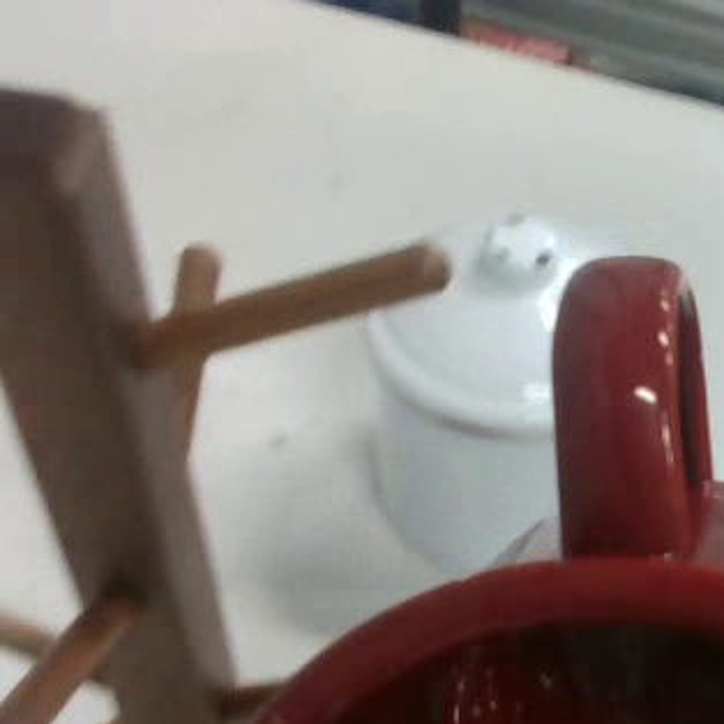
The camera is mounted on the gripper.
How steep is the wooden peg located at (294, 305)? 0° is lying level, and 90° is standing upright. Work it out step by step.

Ends: right (448, 260); left (131, 352)
Axis, left to right (right, down, forward): (0.80, -0.24, -0.55)
Up: (-0.01, -0.70, -0.72)
Result: 34°

